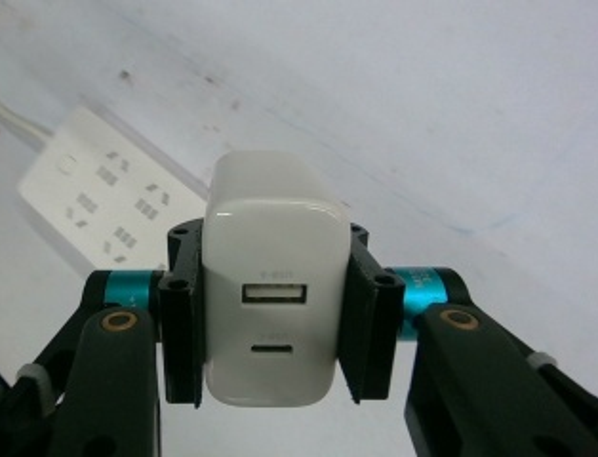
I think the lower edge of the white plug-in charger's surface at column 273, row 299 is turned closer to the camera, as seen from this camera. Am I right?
nope
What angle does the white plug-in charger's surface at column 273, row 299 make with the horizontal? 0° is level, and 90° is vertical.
29°
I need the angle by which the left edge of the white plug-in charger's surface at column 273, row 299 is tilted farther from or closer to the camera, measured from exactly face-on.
closer by 7°
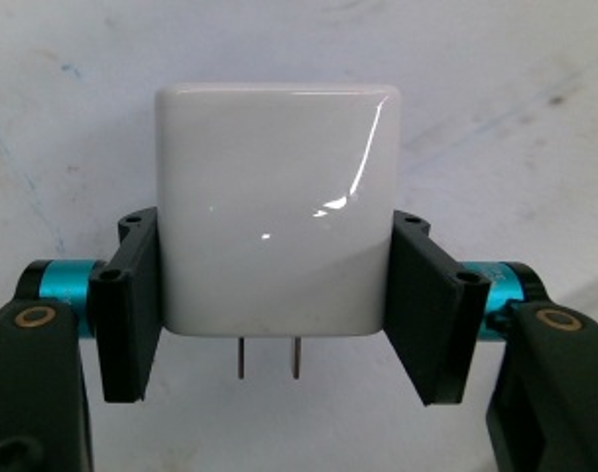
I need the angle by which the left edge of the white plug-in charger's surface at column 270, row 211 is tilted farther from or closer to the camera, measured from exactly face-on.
closer by 5°
